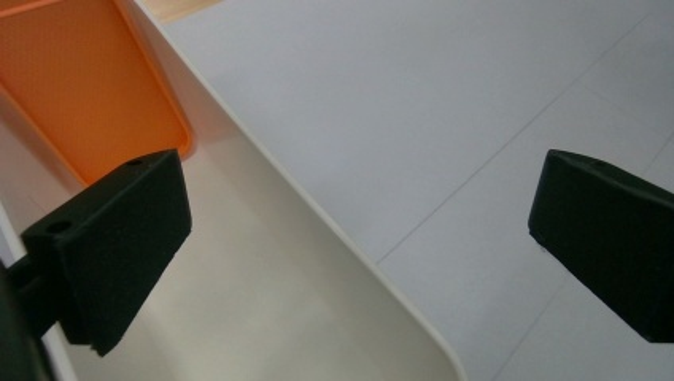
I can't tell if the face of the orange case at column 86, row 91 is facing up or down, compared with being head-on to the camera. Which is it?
Down.
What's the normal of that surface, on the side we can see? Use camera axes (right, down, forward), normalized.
(0.57, 0.39, -0.72)
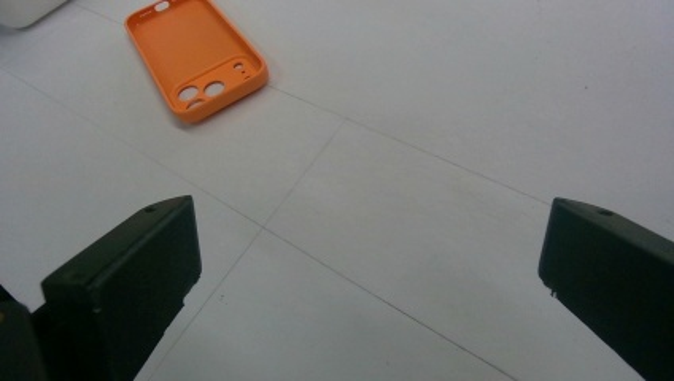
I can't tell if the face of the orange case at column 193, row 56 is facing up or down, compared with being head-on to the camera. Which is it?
Up.
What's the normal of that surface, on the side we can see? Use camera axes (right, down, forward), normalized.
(-0.10, -0.48, -0.87)
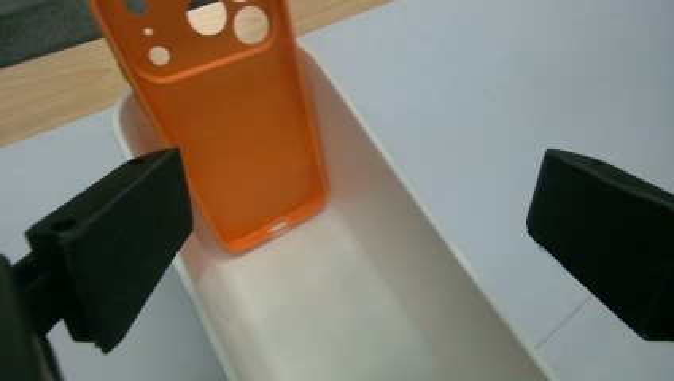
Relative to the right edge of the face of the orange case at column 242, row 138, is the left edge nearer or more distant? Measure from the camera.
Nearer.
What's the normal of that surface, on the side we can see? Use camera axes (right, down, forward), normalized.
(0.48, 0.51, -0.72)
